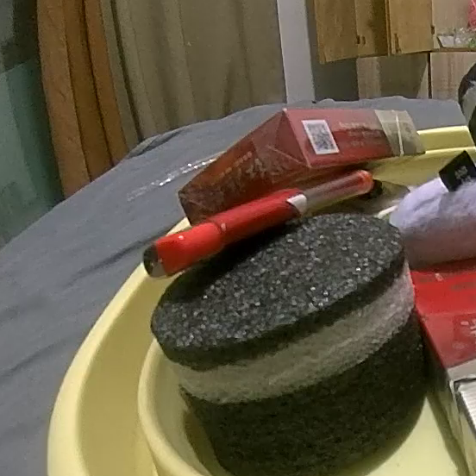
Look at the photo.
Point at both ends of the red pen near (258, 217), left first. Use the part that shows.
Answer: (146, 268) and (375, 179)
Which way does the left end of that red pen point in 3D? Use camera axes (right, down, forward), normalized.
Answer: [-0.69, 0.28, -0.67]
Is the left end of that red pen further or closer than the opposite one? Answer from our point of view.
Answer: Closer.
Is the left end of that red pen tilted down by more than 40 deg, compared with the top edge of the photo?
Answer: No.
